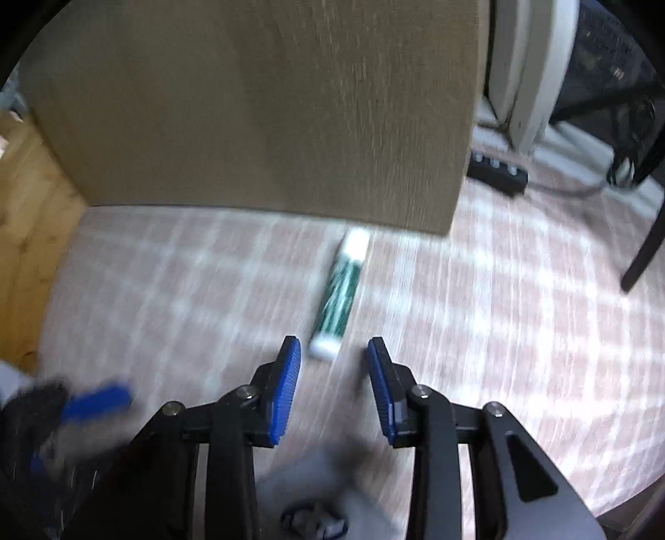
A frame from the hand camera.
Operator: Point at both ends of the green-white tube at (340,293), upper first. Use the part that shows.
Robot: (359,227) and (319,360)
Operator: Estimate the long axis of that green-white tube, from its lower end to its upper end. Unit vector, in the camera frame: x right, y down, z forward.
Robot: [0.28, -0.85, 0.44]
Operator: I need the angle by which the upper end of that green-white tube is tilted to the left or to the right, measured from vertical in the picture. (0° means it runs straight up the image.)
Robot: Right by 17 deg
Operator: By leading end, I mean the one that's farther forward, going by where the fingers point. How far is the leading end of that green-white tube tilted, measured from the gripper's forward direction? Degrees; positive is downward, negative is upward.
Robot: -50
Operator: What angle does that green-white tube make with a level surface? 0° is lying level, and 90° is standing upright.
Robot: 7 deg
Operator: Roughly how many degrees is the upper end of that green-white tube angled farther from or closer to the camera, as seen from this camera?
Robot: Farther by 23 deg
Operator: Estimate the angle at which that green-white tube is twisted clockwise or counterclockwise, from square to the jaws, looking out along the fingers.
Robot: CW by 21 deg
